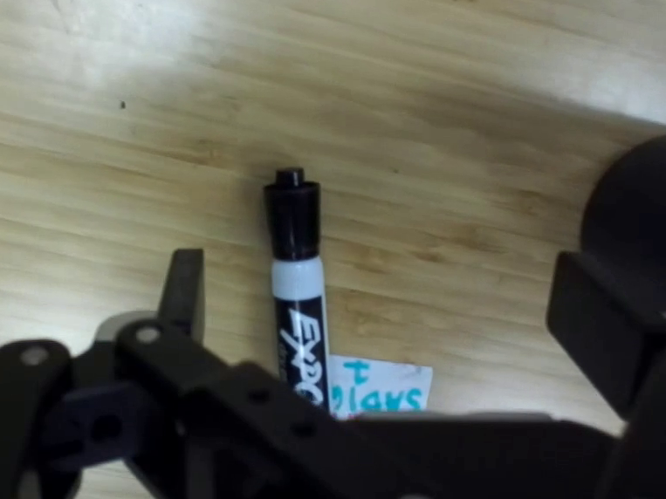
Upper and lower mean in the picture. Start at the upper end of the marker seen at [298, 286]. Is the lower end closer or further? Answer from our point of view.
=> further
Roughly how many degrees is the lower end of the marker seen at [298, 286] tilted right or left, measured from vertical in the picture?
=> 3° right
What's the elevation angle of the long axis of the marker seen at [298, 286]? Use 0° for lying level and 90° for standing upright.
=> 1°
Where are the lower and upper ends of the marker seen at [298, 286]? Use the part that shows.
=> [306, 410] and [291, 168]
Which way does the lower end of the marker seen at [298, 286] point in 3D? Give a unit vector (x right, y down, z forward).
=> x=0.04, y=0.96, z=0.26
